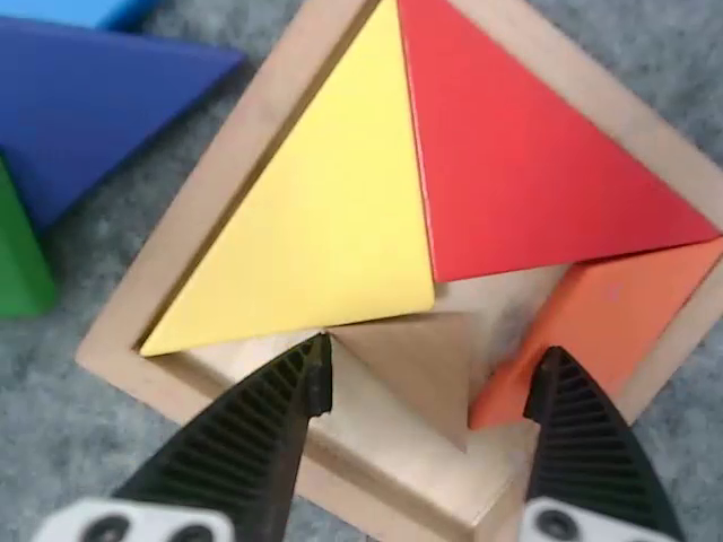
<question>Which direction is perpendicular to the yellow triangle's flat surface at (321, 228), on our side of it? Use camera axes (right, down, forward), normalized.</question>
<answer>[-0.01, 0.19, -0.98]</answer>
